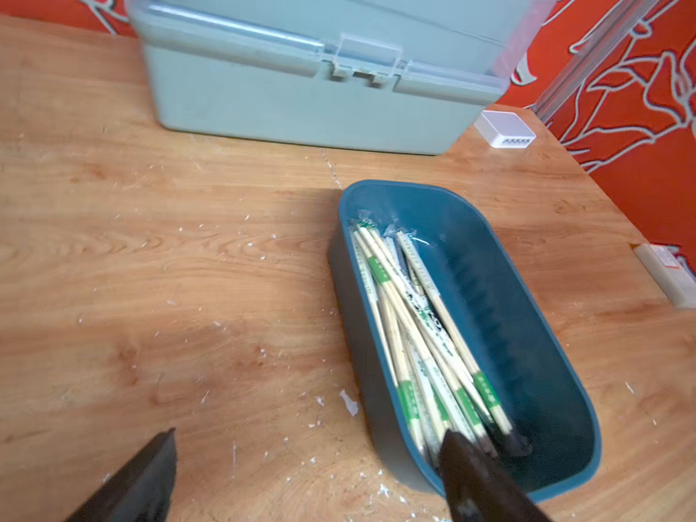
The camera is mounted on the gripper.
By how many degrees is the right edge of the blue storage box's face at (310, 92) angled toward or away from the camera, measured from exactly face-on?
13° away from the camera

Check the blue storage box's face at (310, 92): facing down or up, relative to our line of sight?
Down

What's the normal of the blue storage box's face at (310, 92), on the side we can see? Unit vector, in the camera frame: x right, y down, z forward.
x=0.22, y=0.90, z=-0.37

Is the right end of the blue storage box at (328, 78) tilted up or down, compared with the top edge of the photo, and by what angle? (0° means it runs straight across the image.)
2° down

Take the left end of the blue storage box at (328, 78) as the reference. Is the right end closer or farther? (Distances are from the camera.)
Farther

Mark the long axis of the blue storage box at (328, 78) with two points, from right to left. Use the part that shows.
(527, 87) and (138, 71)

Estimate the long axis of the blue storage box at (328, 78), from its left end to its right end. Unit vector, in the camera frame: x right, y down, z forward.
x=0.93, y=-0.08, z=0.35

